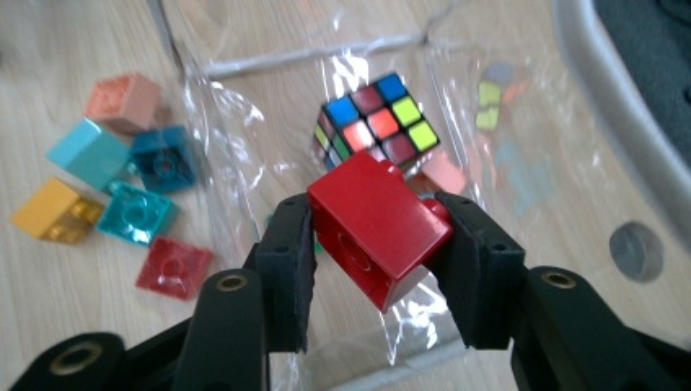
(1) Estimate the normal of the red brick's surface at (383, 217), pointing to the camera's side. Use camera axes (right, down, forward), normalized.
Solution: x=0.02, y=-0.50, z=-0.87
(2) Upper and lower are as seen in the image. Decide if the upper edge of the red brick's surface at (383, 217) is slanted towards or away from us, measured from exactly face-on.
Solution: Away.
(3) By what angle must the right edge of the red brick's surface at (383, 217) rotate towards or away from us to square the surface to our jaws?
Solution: 0°.
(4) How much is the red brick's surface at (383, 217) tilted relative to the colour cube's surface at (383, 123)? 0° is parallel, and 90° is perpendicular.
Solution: 21°.
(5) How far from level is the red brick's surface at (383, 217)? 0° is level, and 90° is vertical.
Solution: 19°.
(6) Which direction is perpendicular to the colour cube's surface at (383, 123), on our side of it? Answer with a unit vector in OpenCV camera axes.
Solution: x=0.20, y=-0.20, z=-0.96
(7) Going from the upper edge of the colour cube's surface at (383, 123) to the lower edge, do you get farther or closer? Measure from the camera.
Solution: Closer.
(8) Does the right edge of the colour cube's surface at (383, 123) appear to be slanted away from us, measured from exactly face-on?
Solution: Yes.
